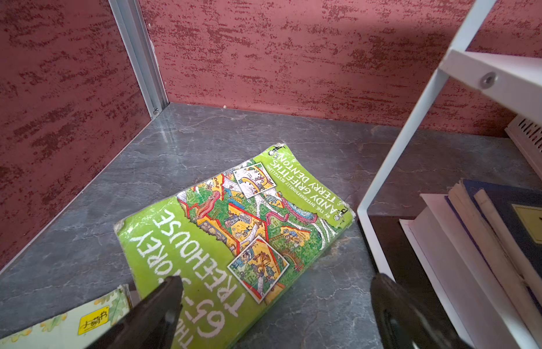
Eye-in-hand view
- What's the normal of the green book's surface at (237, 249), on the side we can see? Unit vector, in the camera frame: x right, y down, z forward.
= [0.08, -0.69, -0.72]
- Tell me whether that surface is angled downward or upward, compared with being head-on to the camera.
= up
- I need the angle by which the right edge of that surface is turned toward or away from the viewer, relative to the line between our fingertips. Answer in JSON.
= {"direction": "away", "degrees": 6}
